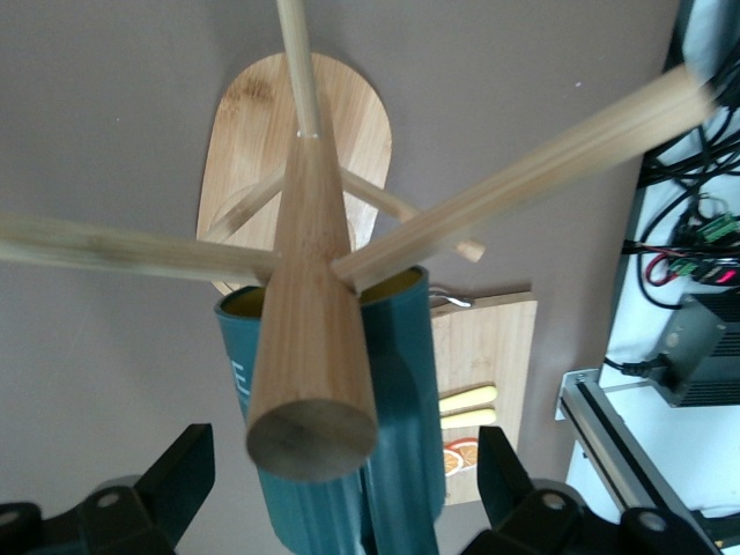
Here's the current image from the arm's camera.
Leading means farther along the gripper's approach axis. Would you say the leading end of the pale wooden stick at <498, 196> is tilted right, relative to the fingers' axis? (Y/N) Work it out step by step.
Ends: left <340, 281>; right <703, 86>
Axis, right to left (right, down, forward): x=-0.74, y=0.38, z=0.56
Fingers: x=0.01, y=-0.08, z=1.00
Result: N

